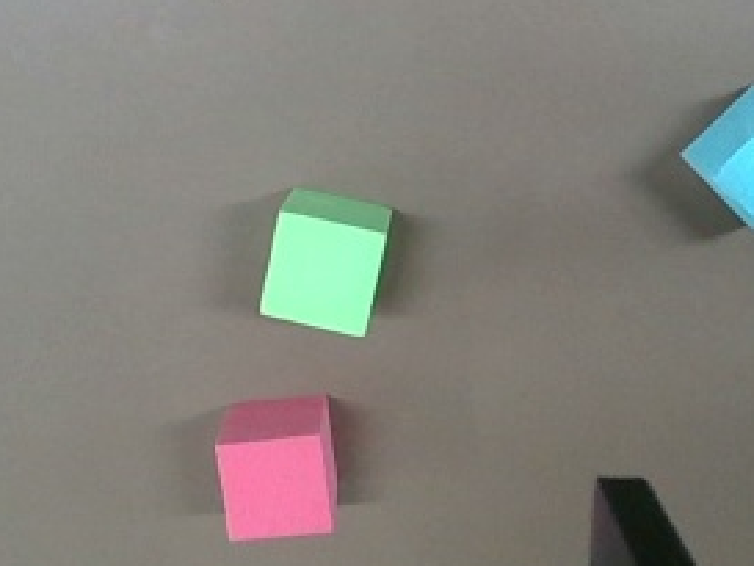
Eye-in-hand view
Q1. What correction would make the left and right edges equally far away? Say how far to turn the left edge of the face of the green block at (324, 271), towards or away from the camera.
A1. Turn it 5° towards the camera

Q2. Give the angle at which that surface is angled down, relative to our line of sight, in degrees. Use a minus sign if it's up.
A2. 17

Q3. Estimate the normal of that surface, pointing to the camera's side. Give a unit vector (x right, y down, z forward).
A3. [-0.03, 0.29, -0.96]

